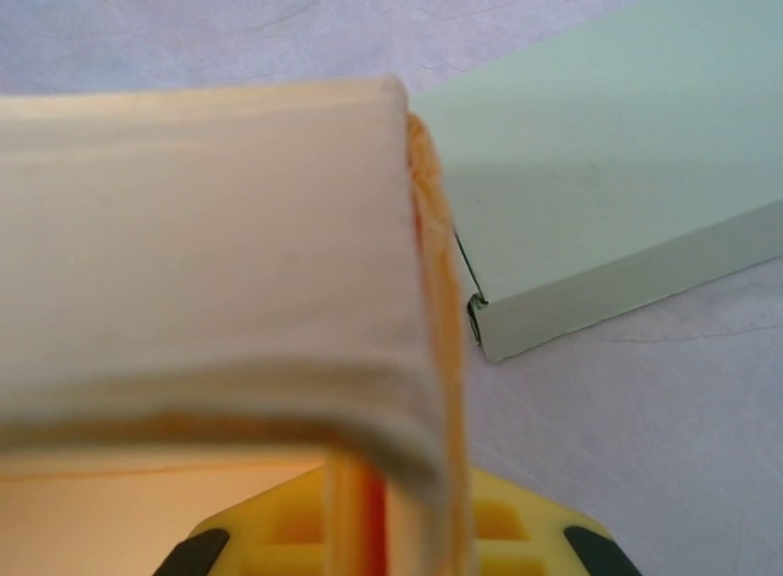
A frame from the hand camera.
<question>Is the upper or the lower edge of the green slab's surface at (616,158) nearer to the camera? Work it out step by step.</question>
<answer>Normal (right, down, forward): [-0.26, -0.44, -0.86]
Result: lower</answer>
